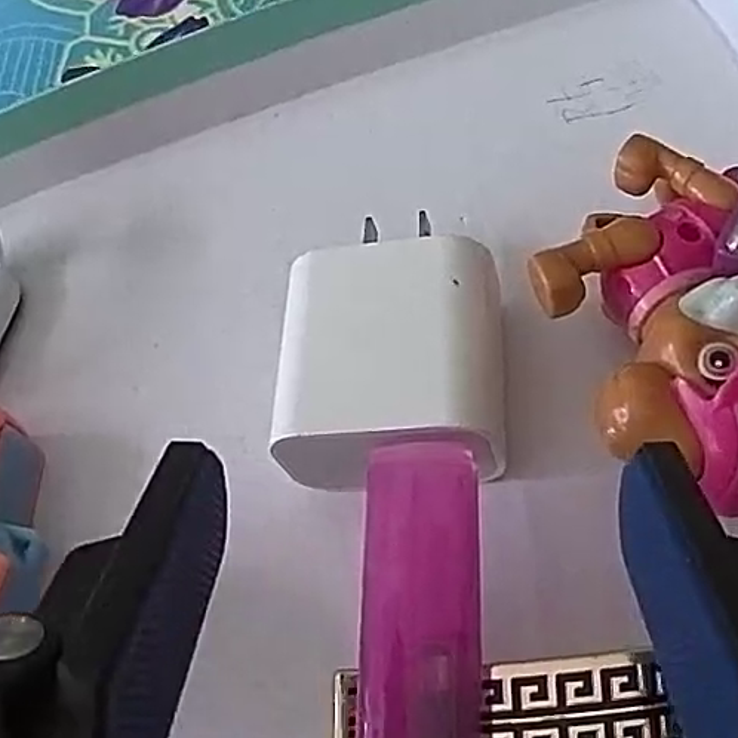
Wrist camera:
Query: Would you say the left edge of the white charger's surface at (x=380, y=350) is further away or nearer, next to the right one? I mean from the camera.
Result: further away
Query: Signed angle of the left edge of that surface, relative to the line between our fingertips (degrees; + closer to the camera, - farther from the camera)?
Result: -12
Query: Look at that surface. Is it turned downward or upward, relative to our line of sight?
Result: upward
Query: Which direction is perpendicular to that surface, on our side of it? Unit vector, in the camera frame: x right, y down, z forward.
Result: [-0.25, -0.46, -0.85]
